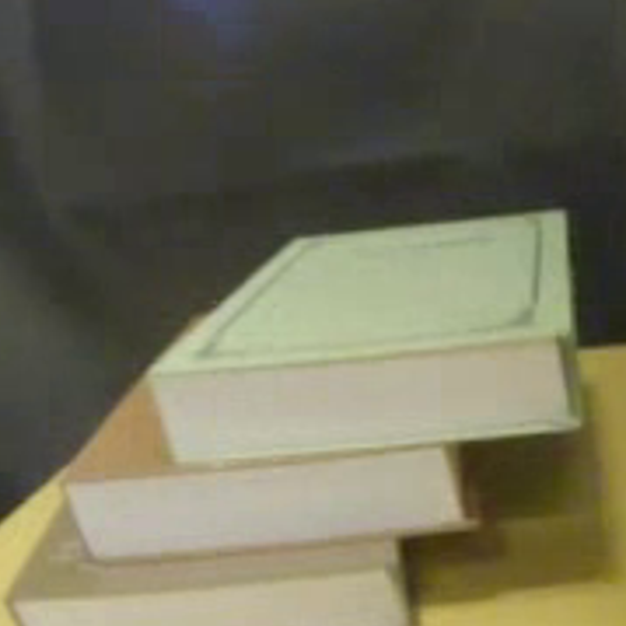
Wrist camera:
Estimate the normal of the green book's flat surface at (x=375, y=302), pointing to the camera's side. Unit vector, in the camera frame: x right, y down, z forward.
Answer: x=-0.16, y=-0.95, z=-0.26
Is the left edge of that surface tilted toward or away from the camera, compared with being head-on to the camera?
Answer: away from the camera
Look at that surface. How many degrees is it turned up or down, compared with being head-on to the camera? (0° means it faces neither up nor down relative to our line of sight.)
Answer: up by 75°
